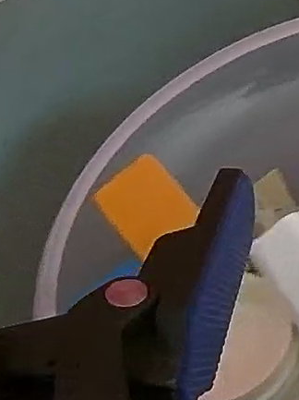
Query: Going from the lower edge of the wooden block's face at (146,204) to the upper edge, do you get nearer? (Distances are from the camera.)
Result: no
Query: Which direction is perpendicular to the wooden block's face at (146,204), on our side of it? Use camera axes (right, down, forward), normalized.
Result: (-0.06, -0.16, -0.99)
